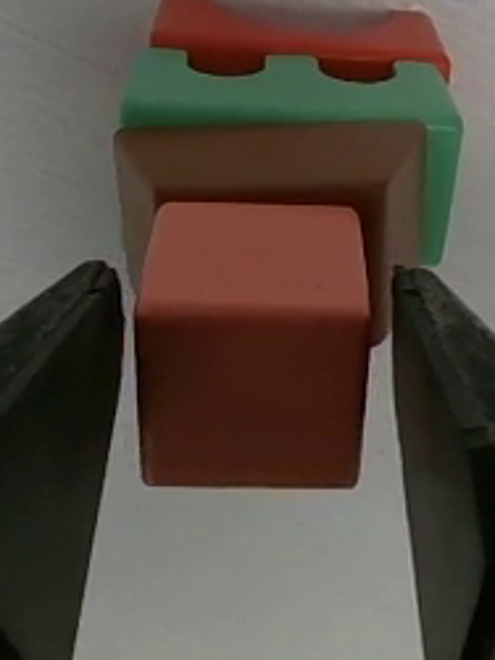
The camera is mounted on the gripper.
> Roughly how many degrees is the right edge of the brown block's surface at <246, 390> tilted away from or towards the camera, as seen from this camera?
towards the camera by 2°
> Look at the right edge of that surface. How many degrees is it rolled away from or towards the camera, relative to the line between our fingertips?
away from the camera by 1°
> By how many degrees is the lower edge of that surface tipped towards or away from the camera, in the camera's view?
away from the camera by 36°
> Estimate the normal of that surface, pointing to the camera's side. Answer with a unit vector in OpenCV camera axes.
(-0.03, 0.54, -0.84)
